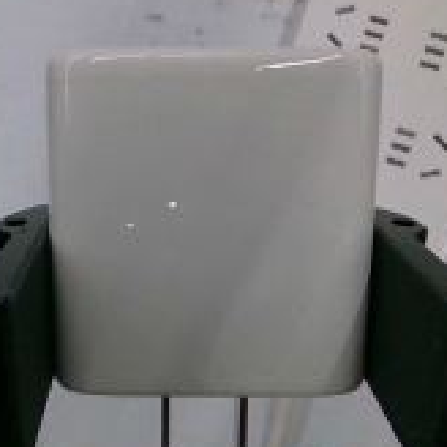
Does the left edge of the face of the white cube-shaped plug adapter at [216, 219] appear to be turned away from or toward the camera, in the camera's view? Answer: toward
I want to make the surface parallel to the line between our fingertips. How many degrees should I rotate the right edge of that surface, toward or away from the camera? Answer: turn it 3 degrees toward the camera
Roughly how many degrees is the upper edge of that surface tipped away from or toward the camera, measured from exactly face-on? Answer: 9 degrees toward
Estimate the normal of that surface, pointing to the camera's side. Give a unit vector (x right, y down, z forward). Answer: [0.18, 0.15, -0.97]
